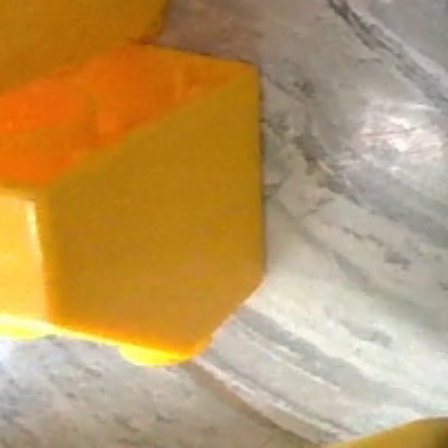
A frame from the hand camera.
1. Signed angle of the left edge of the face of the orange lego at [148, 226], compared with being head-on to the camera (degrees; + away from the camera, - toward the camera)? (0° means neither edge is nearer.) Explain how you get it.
Normal (right, down, forward): (0.85, 0.18, -0.49)
Result: -57
